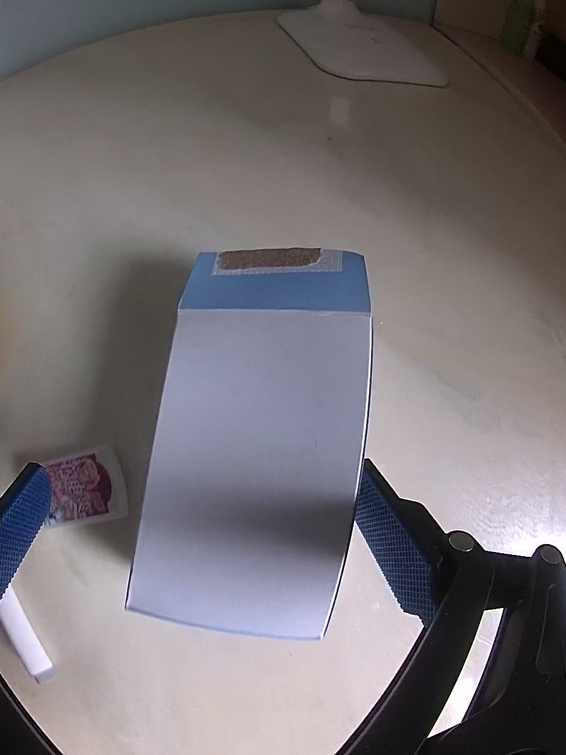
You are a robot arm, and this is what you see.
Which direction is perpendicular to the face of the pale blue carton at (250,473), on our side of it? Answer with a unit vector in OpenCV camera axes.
x=-0.01, y=-0.22, z=-0.98
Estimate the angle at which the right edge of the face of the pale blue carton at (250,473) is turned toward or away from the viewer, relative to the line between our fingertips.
14° toward the viewer.
